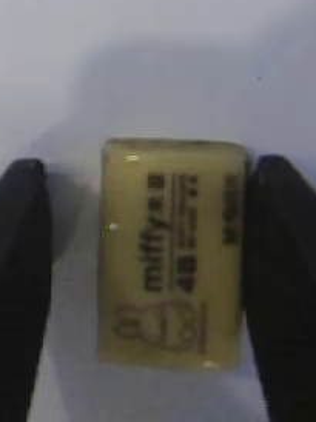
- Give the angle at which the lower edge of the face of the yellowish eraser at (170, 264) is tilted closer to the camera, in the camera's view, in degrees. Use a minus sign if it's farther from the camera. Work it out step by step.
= Normal (right, down, forward): (-0.07, 0.25, -0.96)
Result: -18
